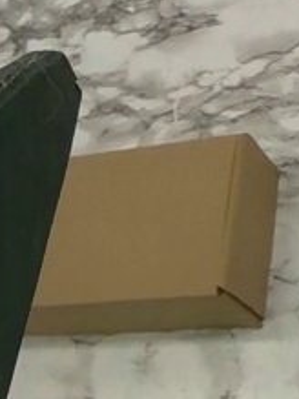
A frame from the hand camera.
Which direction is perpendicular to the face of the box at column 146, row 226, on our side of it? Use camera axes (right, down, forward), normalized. x=-0.54, y=-0.36, z=-0.76
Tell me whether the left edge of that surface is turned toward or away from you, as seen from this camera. Away.
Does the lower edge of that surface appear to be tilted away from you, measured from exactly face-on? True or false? False.
